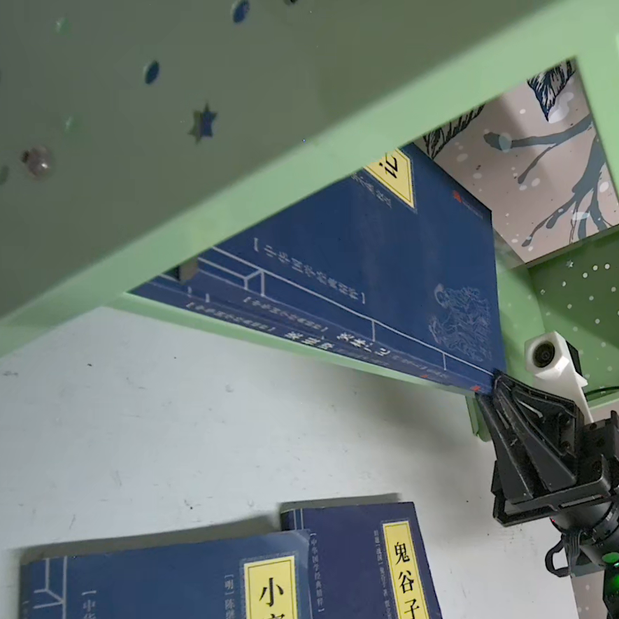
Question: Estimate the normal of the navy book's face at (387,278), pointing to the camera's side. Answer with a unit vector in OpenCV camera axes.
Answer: [0.61, -0.30, -0.73]

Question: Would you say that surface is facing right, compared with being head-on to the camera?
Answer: Yes

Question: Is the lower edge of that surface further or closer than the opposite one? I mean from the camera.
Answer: Closer

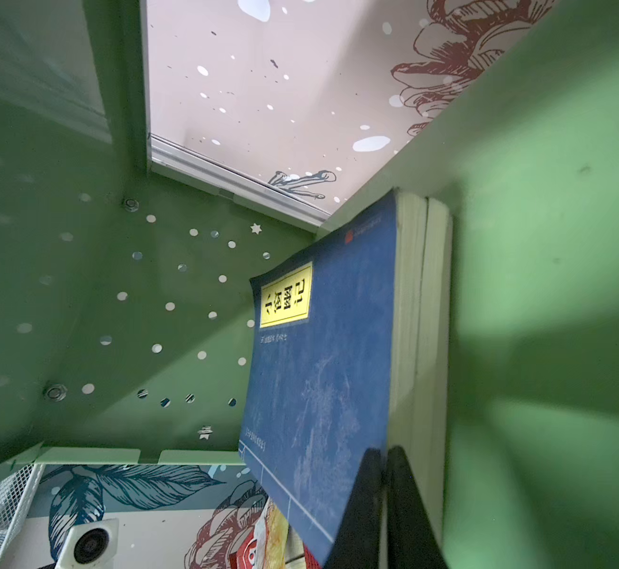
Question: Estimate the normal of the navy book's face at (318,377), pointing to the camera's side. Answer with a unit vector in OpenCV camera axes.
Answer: [-0.92, -0.19, -0.34]

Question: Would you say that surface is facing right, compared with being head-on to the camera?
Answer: No

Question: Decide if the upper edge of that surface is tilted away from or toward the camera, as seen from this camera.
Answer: Away from the camera

